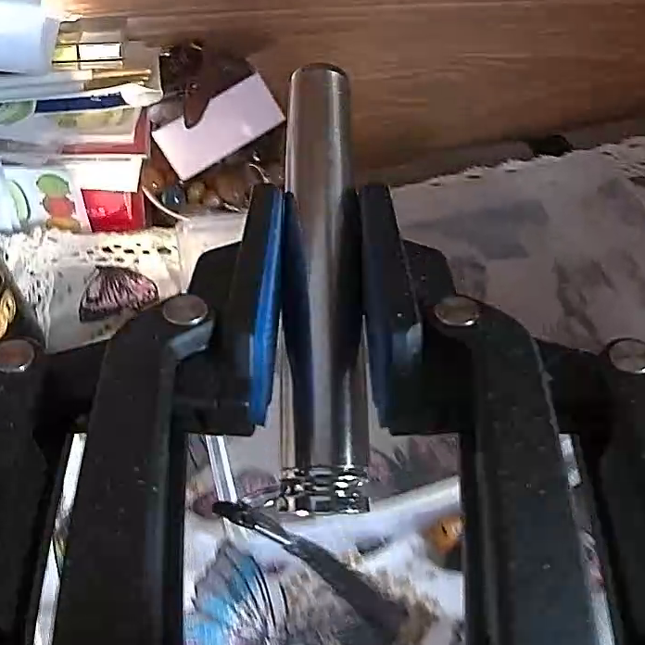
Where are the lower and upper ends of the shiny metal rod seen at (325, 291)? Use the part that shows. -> (331, 512) and (319, 65)
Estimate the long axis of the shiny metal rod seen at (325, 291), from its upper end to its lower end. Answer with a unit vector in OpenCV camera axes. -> (0.02, 0.97, -0.25)
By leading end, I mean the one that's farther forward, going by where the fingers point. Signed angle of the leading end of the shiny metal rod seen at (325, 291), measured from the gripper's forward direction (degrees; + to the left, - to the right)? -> 1
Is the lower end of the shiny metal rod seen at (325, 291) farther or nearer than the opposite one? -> Nearer.
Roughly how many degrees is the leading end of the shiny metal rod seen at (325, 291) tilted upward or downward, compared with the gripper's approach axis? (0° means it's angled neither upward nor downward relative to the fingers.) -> 34° up.
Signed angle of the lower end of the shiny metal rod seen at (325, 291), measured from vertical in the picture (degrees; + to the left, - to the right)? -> -2
